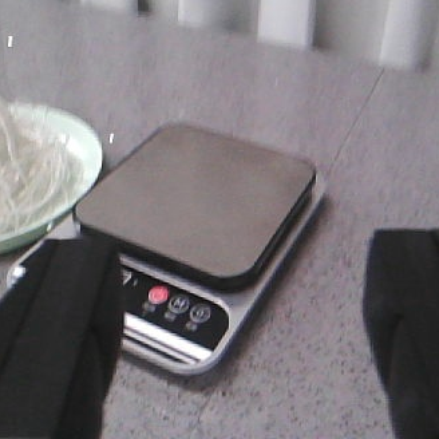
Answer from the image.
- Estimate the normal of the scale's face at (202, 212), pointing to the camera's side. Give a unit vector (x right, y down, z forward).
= [0.01, -0.76, -0.64]
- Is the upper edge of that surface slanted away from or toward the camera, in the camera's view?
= away
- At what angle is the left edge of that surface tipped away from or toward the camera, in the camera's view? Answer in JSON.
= {"direction": "none", "degrees": 0}
